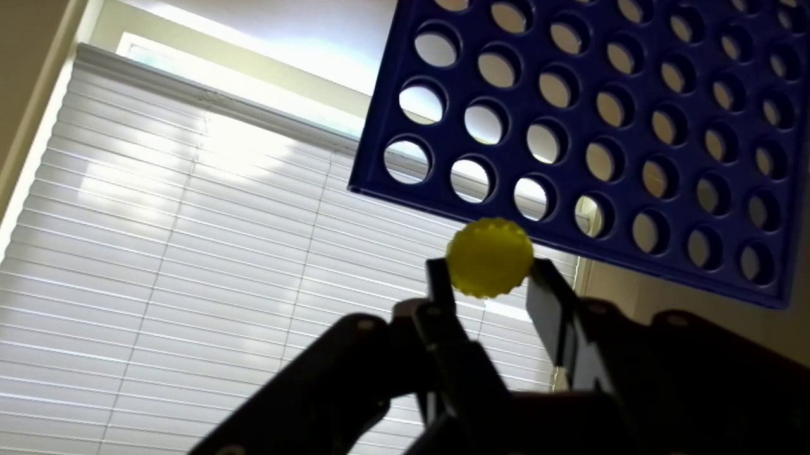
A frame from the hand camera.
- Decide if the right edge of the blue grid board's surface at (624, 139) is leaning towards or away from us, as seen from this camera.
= away
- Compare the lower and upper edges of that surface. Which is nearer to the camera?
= the lower edge
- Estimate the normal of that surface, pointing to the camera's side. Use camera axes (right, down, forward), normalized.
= [0.19, -0.12, -0.97]
